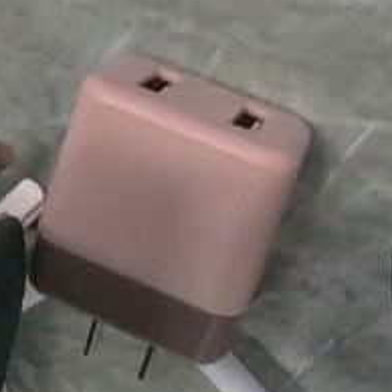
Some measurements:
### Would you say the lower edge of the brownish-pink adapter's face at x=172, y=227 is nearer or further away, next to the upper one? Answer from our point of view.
further away

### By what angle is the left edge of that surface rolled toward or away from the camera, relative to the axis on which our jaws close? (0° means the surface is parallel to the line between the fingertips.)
13 degrees away

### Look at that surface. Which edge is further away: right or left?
left

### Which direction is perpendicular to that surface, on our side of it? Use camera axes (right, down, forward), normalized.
[-0.27, 0.33, -0.90]

